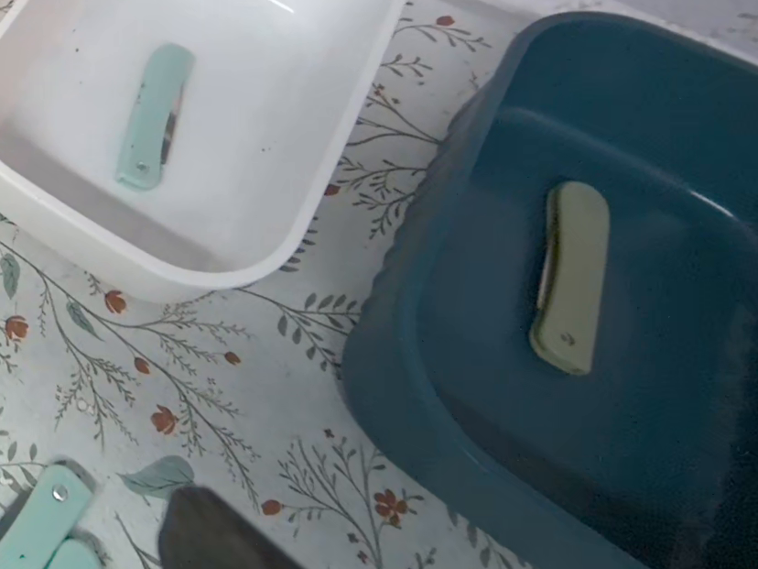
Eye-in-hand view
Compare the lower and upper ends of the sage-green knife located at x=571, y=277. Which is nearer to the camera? The lower end.
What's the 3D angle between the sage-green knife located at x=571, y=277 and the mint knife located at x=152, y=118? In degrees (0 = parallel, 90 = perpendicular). 6°.
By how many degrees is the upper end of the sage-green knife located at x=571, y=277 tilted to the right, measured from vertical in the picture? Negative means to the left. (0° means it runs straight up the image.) 6
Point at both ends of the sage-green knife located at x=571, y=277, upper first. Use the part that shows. x=580, y=181 and x=561, y=373
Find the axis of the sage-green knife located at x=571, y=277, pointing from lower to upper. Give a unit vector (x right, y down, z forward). (0.20, -0.83, 0.52)
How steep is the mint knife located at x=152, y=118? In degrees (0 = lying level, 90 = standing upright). 2°.
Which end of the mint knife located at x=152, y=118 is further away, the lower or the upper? The upper end.
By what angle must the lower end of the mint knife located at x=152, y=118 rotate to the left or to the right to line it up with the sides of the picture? Turn it to the right by 16°.
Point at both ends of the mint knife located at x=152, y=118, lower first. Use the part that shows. x=131, y=190 and x=173, y=43
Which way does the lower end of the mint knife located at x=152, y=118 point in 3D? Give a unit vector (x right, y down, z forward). (-0.09, 0.86, -0.51)
